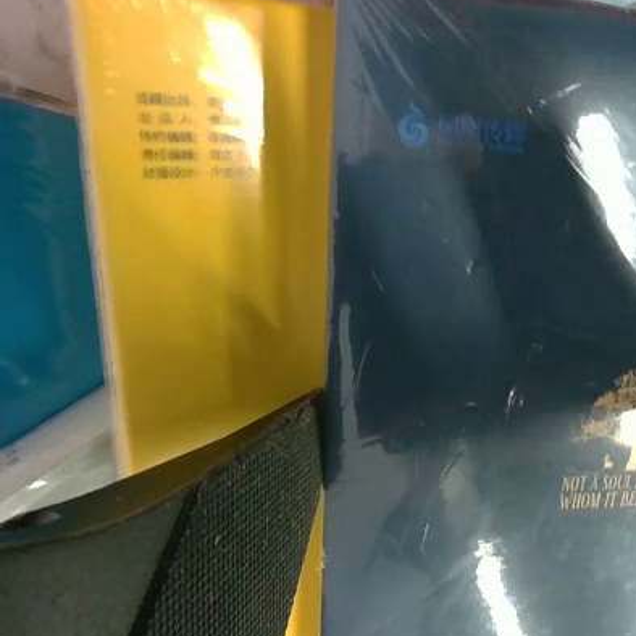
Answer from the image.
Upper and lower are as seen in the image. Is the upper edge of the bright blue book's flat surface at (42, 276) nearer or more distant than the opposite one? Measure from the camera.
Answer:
Nearer
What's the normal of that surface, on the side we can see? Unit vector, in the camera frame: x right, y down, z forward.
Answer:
x=0.39, y=0.28, z=-0.88
